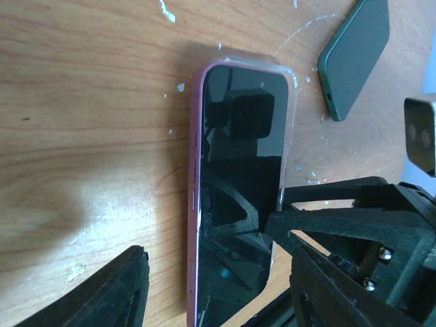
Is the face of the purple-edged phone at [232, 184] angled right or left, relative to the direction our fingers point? Right
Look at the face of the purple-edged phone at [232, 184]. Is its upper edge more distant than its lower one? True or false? False
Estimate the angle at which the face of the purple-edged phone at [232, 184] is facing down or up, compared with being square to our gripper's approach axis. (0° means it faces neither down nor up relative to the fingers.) Up by 9°
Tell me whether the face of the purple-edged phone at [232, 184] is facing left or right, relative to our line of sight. Right
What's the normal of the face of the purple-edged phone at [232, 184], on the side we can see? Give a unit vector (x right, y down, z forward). x=0.66, y=0.20, z=-0.72
